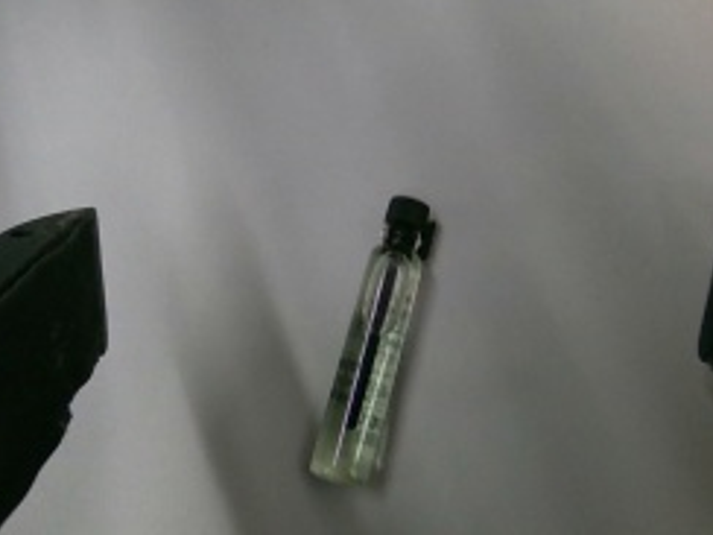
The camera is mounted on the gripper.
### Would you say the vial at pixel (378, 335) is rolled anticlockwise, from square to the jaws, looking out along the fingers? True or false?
false

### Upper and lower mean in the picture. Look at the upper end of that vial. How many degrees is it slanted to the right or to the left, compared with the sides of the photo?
right by 15 degrees

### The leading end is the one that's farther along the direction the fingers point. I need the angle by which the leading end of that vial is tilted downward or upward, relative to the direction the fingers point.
up by 53 degrees

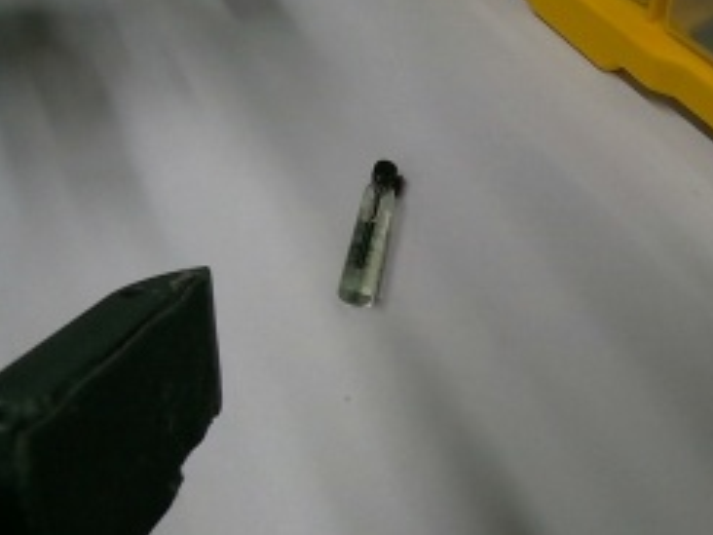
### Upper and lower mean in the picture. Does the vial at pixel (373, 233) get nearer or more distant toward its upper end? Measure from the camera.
more distant

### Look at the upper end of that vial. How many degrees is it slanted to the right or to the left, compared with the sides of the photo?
right by 14 degrees

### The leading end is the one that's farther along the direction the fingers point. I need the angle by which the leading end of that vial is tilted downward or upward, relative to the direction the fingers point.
up by 38 degrees

